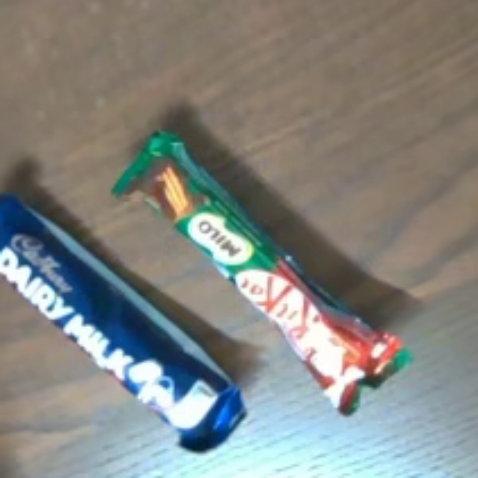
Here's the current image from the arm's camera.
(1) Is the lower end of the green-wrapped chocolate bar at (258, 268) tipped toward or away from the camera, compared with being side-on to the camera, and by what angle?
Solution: 4 degrees toward
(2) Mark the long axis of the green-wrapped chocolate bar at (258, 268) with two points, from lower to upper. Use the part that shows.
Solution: (381, 391) and (139, 147)
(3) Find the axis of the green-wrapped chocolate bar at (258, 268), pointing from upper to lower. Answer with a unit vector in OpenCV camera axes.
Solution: (0.70, 0.70, -0.12)
